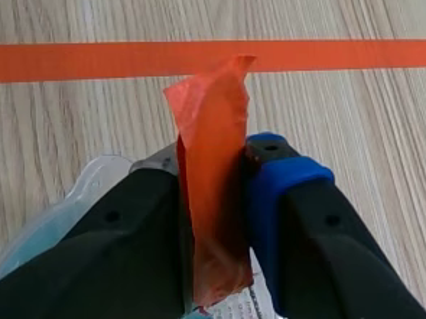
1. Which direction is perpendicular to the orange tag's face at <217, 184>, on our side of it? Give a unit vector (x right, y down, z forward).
(0.73, 0.17, -0.66)
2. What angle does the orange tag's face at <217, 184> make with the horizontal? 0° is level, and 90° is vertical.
42°.
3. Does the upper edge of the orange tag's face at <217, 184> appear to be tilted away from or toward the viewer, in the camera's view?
Toward the viewer.
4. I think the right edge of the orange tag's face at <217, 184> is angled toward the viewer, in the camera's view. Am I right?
No.
